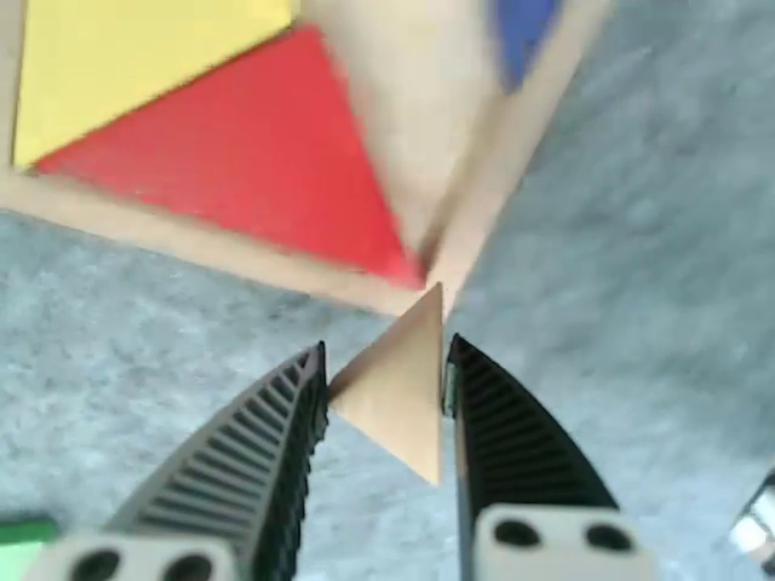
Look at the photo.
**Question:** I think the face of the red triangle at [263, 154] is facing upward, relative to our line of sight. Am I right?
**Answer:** nope

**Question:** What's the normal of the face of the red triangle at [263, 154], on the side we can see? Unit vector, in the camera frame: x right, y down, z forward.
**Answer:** x=0.13, y=0.59, z=-0.80

